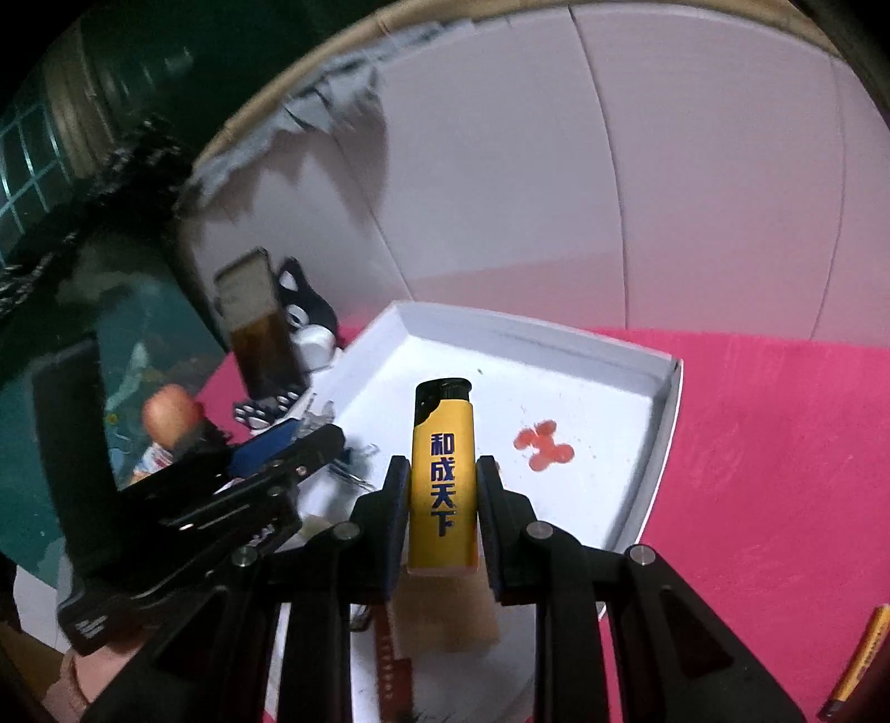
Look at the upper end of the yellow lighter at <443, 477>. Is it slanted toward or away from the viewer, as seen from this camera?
Away
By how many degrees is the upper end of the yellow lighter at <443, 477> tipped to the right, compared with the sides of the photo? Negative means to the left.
-1
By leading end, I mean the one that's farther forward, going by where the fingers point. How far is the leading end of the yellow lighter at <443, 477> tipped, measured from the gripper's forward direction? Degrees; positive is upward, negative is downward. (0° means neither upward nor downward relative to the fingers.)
29
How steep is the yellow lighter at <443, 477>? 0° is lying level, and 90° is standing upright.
2 degrees
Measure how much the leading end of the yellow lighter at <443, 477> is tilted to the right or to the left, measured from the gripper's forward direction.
Left by 1 degree
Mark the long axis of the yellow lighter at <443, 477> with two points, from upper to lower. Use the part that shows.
<442, 378> and <445, 576>
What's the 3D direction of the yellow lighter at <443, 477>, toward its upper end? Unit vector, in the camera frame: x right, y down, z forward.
(-0.02, -0.67, 0.75)
